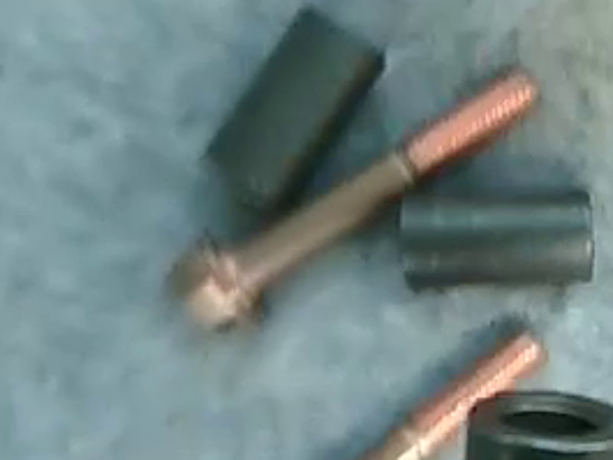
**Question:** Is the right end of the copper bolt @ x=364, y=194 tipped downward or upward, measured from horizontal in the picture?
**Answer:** Upward.

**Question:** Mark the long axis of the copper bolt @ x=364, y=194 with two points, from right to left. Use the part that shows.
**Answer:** x=534, y=84 and x=185, y=309

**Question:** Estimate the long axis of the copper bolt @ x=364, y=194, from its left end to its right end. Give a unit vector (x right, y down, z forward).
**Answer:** x=0.83, y=-0.56, z=-0.02

